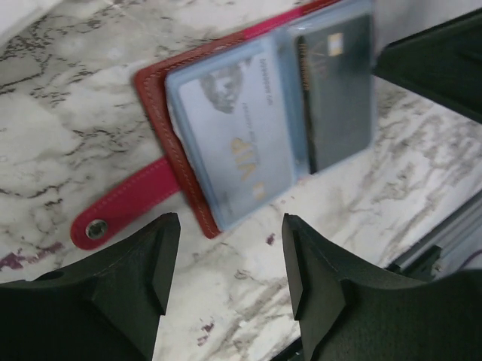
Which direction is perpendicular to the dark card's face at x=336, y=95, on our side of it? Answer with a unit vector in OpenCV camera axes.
[0.49, 0.35, -0.80]
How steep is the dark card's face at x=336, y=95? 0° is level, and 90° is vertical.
3°
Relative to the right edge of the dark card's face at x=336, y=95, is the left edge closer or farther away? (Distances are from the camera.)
closer
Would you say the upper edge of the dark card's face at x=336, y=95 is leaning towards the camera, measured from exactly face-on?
yes
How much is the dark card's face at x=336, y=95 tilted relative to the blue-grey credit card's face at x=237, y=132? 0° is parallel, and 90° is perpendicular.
3°
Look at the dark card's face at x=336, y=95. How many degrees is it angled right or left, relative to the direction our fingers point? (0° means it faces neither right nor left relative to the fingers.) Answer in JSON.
{"direction": "right", "degrees": 32}
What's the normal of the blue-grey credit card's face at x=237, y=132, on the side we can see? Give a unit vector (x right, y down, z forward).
[0.53, 0.35, -0.77]
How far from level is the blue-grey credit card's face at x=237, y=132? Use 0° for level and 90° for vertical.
1°
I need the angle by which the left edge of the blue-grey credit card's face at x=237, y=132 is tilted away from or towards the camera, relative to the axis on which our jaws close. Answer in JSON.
{"direction": "towards", "degrees": 32}
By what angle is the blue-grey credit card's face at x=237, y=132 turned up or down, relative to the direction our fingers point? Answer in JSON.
{"direction": "up", "degrees": 25}
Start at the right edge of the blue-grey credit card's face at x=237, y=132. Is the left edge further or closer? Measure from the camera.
closer
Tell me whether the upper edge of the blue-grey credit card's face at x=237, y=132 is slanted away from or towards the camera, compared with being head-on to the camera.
towards
